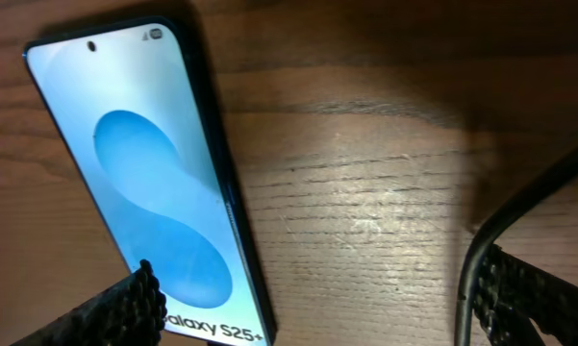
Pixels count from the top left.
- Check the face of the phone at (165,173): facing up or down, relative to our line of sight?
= Down
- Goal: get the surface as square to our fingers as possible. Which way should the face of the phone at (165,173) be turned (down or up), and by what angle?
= Turn it 3 degrees up
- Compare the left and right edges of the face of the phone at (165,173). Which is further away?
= Left
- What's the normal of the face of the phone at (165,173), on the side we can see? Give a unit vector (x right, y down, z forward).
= x=-0.32, y=0.45, z=-0.83
